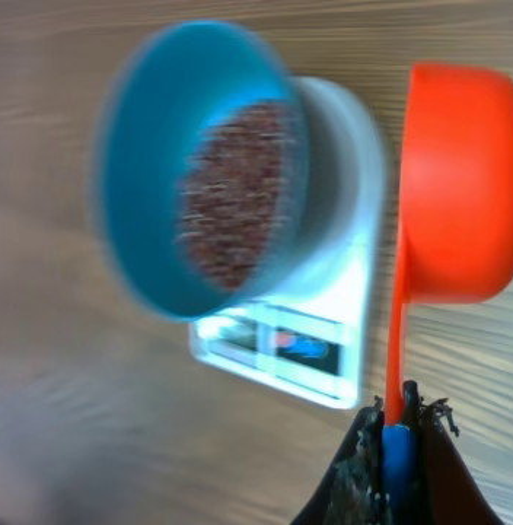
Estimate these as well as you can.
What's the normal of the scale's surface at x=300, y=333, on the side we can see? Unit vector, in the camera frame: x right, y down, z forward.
[-0.71, 0.11, -0.70]
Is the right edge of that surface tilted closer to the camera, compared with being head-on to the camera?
yes
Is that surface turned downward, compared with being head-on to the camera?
yes
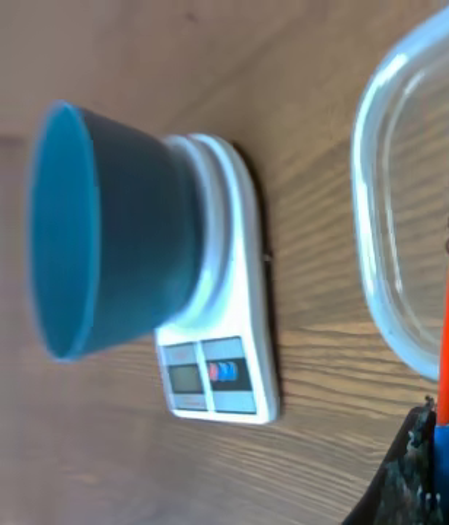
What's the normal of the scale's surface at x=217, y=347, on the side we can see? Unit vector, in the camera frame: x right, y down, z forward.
[-0.88, 0.12, -0.46]
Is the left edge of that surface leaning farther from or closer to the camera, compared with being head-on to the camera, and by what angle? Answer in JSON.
{"direction": "farther", "degrees": 64}
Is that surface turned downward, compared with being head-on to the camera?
yes
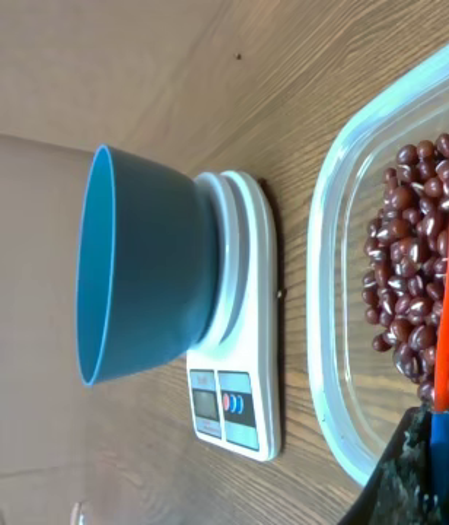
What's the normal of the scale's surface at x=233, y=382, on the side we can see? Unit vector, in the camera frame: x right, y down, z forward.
[-0.94, 0.01, -0.34]
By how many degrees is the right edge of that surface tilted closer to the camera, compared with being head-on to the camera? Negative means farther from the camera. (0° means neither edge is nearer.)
70
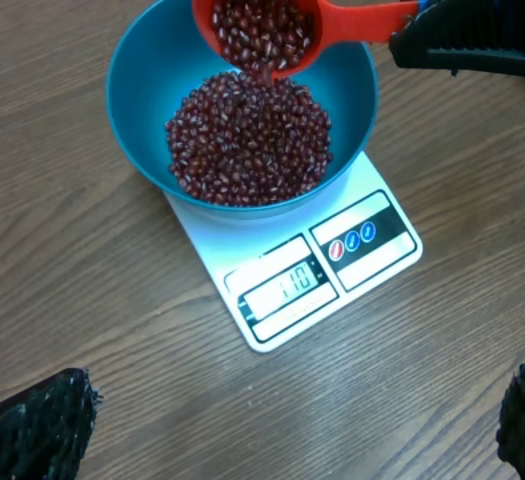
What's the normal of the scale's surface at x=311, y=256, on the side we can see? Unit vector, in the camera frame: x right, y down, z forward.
[0.01, -0.19, -0.98]
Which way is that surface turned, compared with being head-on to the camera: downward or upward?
up
